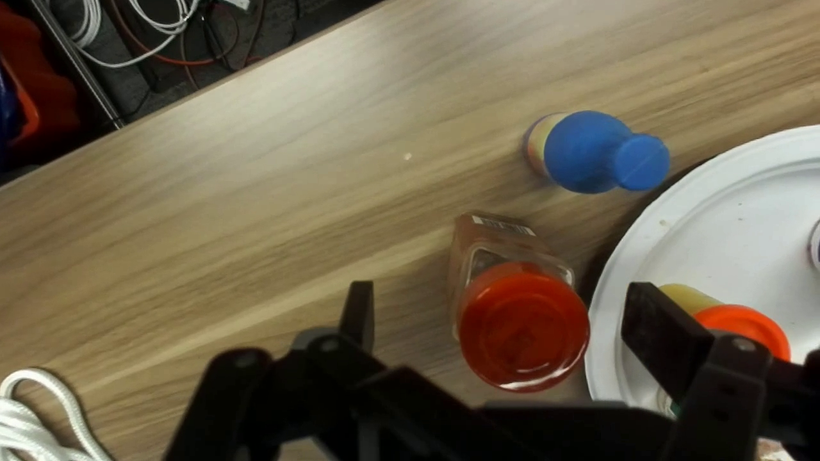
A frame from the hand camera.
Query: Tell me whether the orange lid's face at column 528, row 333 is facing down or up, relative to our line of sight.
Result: down
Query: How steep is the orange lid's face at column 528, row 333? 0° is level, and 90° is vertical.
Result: 1 deg
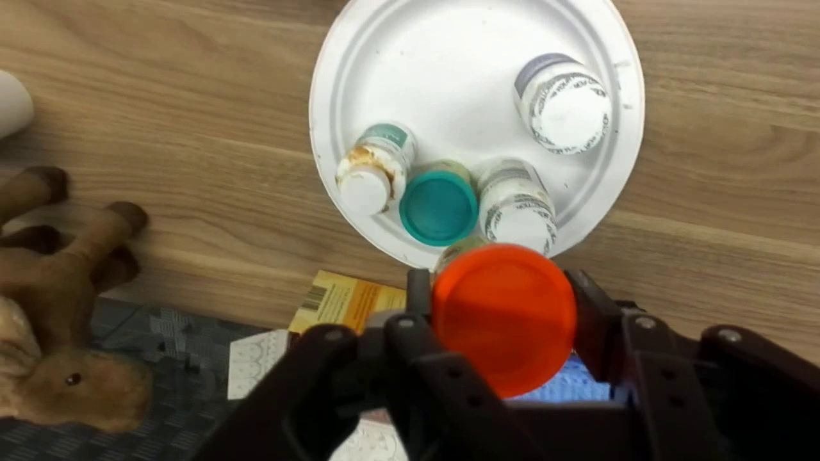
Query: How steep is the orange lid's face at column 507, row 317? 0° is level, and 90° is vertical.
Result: 24 deg
